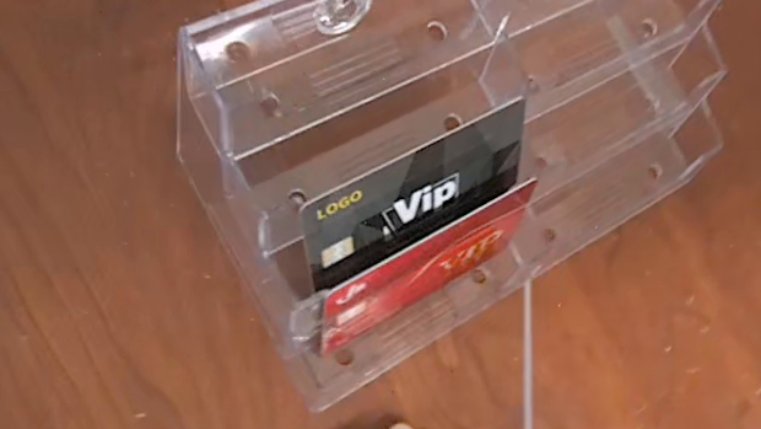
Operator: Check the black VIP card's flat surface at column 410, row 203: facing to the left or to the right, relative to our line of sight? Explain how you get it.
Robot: Normal (right, down, forward): (0.46, 0.63, -0.62)
Result: right
